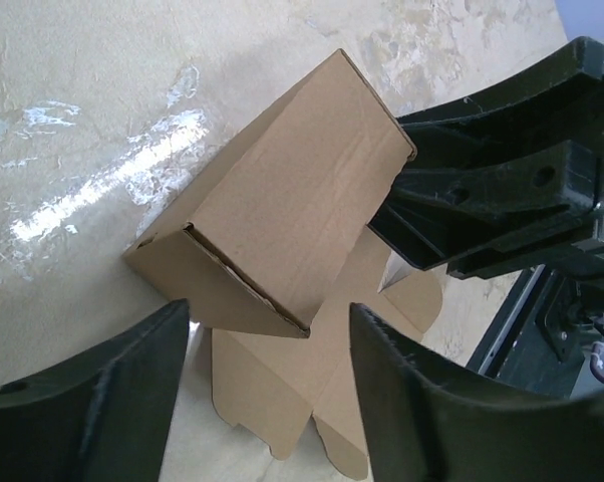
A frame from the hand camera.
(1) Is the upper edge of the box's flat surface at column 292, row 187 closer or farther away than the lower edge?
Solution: farther away
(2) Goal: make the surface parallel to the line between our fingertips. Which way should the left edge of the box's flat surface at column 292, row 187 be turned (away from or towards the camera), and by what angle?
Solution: turn it away from the camera by 32°
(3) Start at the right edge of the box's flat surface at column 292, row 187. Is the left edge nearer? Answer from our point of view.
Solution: yes
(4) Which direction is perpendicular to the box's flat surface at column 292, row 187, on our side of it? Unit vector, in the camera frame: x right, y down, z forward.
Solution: x=0.57, y=-0.10, z=-0.81
